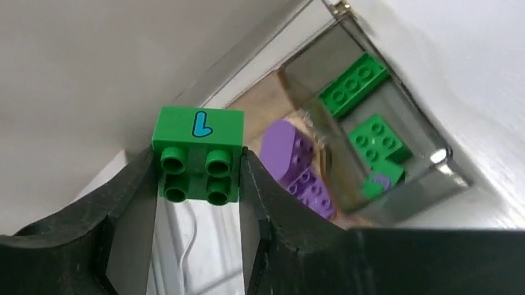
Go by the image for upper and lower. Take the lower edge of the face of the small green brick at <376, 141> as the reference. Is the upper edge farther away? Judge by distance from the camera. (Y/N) Y
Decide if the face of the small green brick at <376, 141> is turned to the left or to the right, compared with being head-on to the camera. left
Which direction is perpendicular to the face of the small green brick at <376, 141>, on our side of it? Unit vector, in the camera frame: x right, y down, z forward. (-0.62, -0.41, -0.67)
